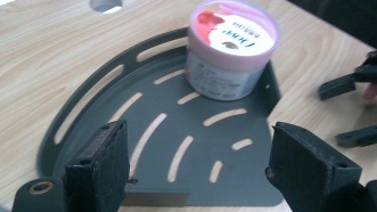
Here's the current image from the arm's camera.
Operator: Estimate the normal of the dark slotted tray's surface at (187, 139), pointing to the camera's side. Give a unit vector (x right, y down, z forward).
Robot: [0.13, -0.60, -0.79]
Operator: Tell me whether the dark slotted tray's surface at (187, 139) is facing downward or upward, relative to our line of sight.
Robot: upward
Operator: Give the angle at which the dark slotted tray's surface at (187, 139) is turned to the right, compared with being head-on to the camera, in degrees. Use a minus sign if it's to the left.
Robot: 9
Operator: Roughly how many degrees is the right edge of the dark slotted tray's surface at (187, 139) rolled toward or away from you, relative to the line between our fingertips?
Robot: away from me by 6°
